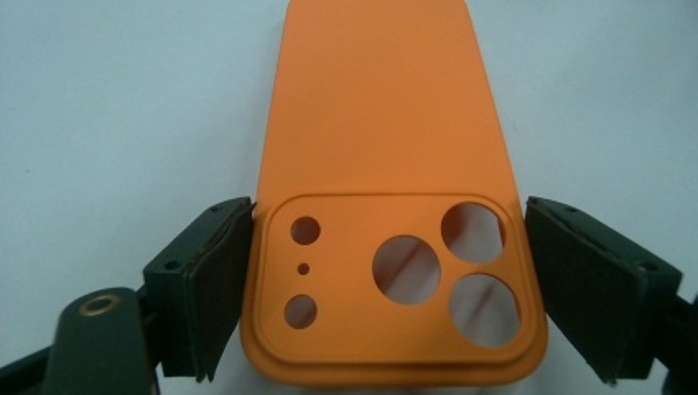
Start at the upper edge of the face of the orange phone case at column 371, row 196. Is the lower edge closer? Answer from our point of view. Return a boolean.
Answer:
true
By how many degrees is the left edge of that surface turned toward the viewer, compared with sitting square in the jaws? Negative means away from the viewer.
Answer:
-1
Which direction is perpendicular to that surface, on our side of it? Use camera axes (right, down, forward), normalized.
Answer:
(-0.02, -0.49, -0.87)
